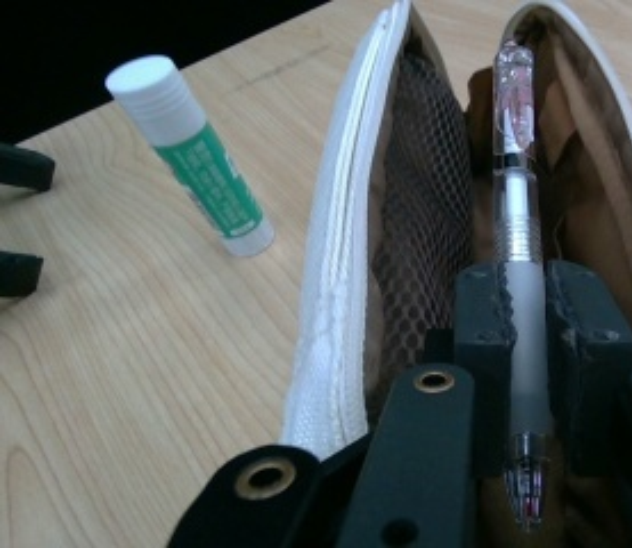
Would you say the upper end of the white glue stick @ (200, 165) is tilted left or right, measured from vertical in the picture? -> left
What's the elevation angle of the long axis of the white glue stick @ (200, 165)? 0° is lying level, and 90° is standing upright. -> 90 degrees
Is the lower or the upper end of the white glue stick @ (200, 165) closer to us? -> upper
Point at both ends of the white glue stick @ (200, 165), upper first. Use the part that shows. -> (129, 62) and (260, 252)
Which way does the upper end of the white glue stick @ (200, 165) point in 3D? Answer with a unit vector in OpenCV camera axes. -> (-0.35, -0.62, -0.70)
